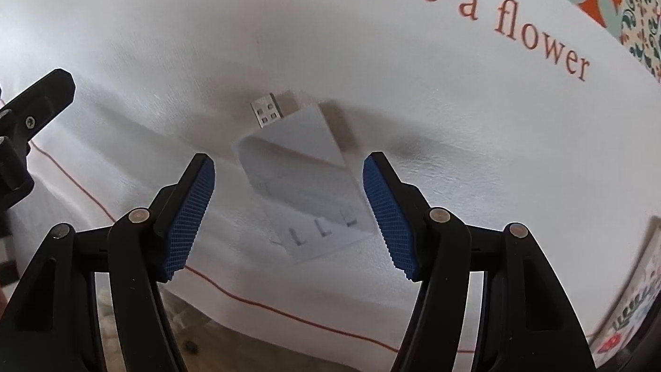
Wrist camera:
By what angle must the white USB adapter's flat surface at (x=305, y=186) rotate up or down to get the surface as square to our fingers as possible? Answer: Turn it down by 19 degrees.
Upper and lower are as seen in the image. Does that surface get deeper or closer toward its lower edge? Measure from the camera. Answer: Deeper.
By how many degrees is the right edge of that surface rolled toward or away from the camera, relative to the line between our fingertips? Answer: Toward the camera by 11 degrees.
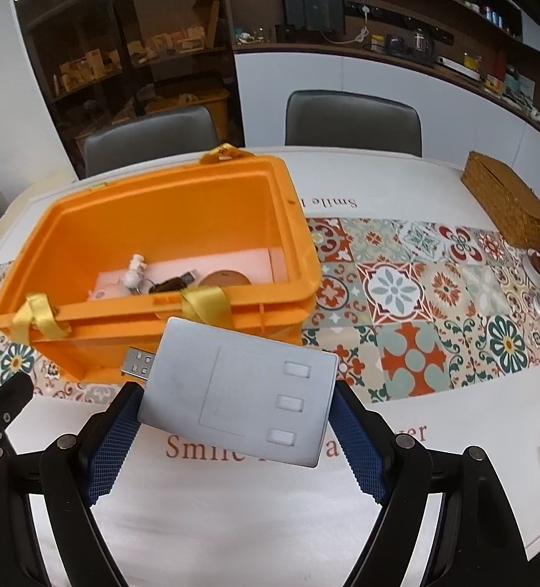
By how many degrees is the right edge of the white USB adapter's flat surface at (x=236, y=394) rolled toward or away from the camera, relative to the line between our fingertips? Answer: Toward the camera by 4 degrees.
